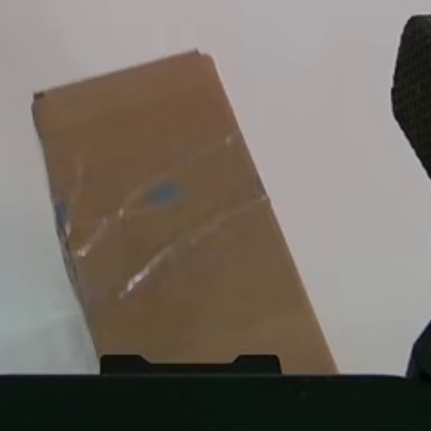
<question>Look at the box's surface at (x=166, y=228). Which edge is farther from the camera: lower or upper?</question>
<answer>Upper.</answer>
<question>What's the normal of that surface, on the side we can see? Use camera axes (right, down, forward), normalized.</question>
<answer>(0.07, -0.31, -0.95)</answer>
